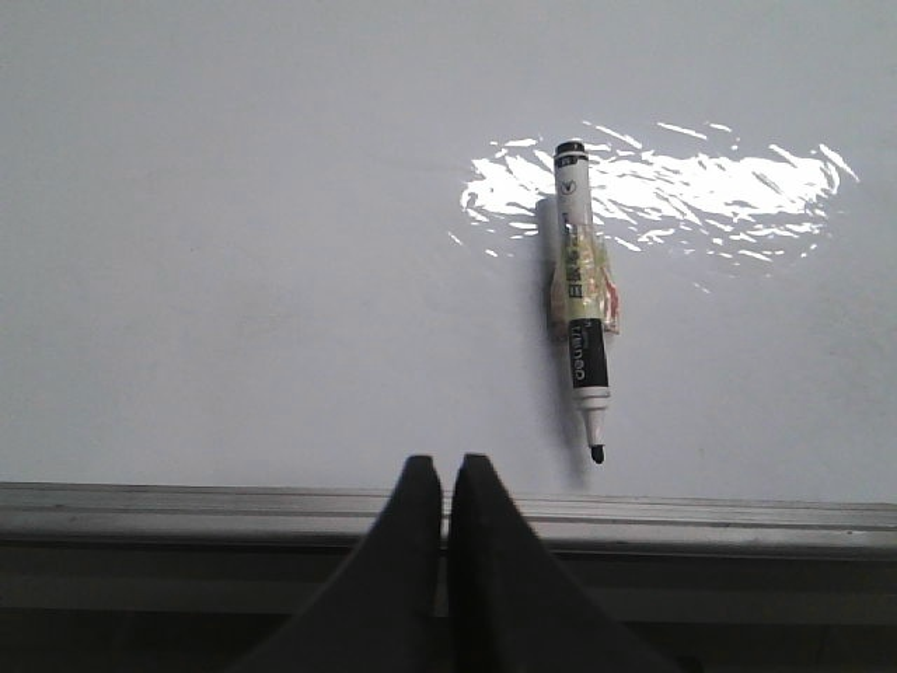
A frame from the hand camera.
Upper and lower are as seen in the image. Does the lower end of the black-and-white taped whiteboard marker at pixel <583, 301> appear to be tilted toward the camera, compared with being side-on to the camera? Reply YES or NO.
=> YES
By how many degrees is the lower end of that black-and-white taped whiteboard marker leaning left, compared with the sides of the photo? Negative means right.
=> -4
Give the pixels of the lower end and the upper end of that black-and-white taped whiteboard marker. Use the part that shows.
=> <595, 462> and <571, 140>
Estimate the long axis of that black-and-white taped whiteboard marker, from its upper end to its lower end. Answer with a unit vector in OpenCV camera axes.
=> [0.03, 0.98, -0.19]
